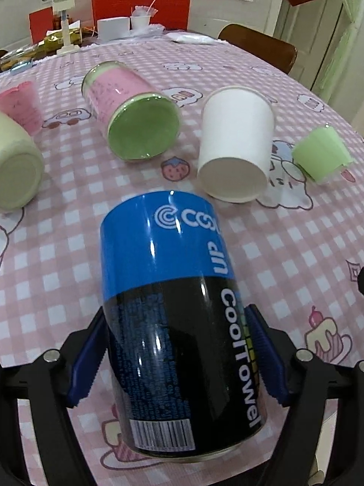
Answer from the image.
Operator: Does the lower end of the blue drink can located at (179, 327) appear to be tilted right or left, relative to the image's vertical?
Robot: Right.
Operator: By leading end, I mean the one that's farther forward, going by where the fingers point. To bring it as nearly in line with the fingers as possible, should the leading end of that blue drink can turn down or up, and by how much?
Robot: Turn it 52° down.
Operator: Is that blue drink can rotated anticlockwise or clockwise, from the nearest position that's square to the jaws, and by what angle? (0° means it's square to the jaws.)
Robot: 12° anticlockwise.
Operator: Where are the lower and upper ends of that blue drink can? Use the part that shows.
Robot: (204, 459) and (156, 192)
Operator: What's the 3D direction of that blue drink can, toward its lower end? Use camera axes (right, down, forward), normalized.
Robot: x=0.18, y=0.90, z=-0.41
